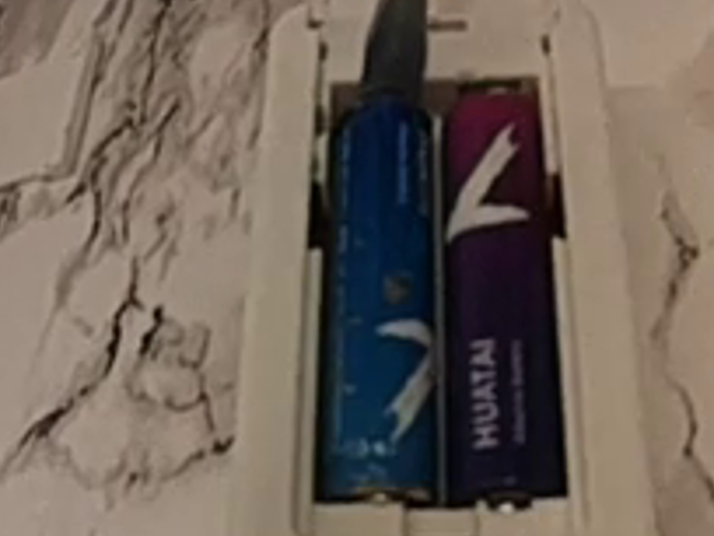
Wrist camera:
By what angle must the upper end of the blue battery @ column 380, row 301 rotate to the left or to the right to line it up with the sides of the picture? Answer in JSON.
{"turn": "left", "degrees": 1}
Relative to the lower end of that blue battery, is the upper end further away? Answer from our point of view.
yep
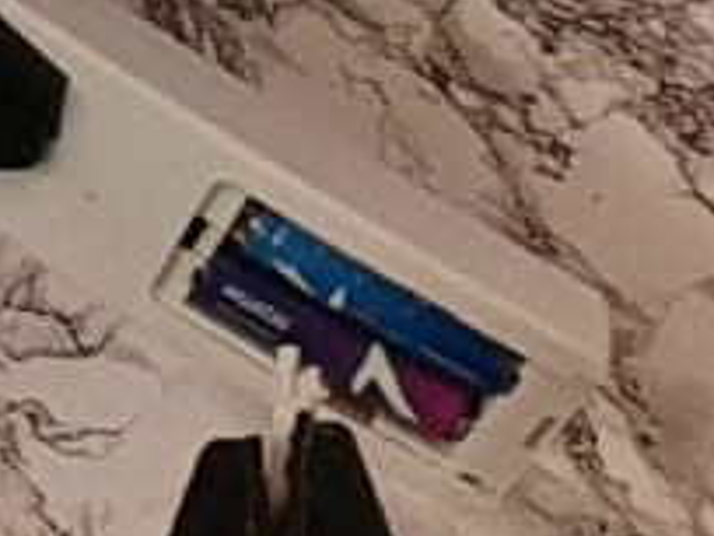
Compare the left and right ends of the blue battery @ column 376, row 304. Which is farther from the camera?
right
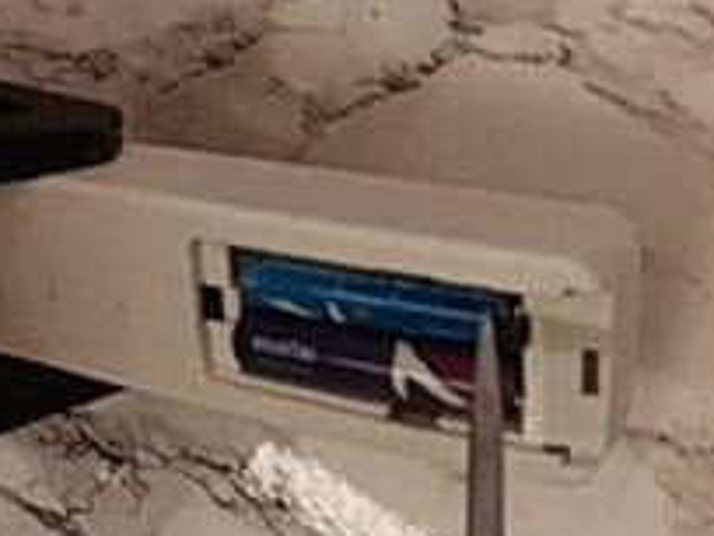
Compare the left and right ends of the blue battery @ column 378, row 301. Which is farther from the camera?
left
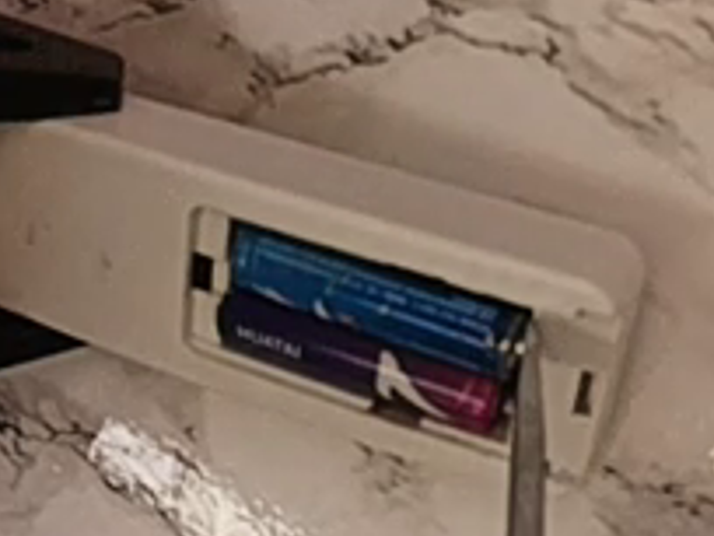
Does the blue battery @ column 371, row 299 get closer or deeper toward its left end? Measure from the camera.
deeper
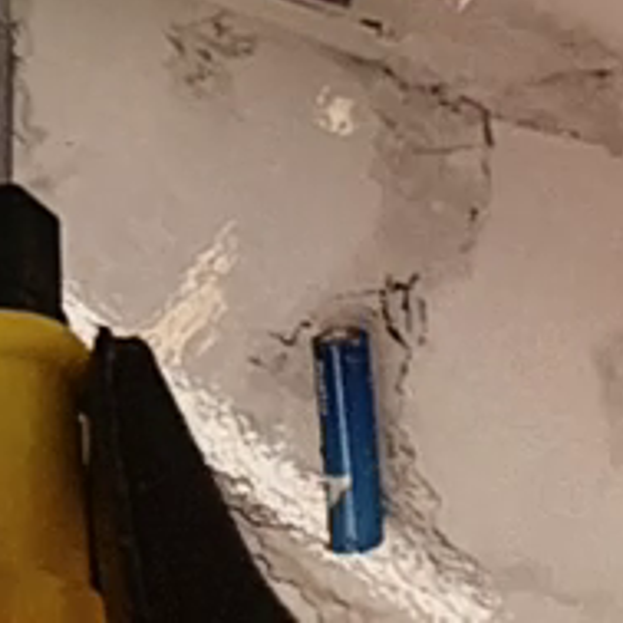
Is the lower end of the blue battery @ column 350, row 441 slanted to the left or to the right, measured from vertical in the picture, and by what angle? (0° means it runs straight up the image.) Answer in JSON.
{"direction": "right", "degrees": 4}
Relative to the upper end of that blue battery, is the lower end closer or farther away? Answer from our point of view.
farther away
